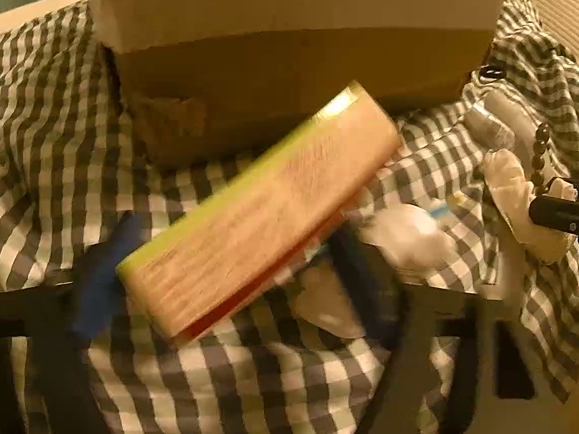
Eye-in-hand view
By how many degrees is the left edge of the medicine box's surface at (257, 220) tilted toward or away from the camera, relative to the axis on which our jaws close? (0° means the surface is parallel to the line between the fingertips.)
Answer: 6° toward
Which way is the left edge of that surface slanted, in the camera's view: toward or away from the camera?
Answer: Toward
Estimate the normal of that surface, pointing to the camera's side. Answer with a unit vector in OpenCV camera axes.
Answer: x=0.30, y=-0.05, z=-0.95
